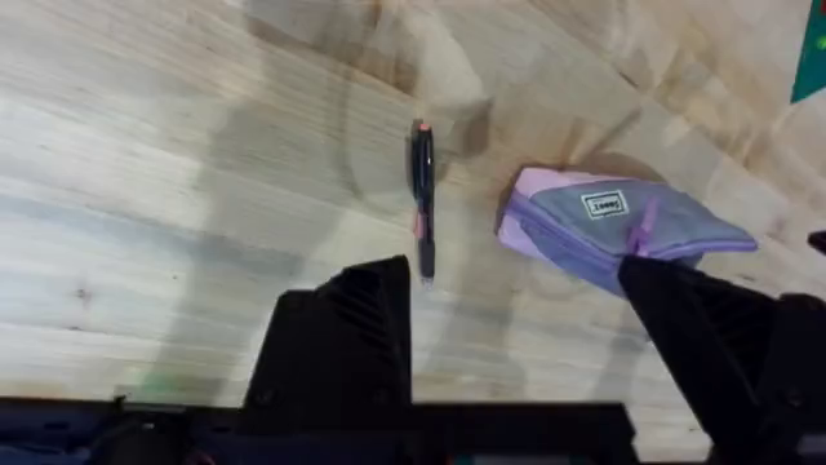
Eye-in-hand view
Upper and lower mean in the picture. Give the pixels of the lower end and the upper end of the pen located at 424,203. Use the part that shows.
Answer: 428,282 and 421,121
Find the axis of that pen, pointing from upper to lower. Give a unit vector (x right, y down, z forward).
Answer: [0.05, 0.85, 0.53]
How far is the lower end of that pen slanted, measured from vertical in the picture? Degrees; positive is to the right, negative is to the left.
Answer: 2
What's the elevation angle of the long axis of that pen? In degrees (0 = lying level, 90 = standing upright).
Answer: 1 degree.
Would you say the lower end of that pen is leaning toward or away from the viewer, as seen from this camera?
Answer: Away.
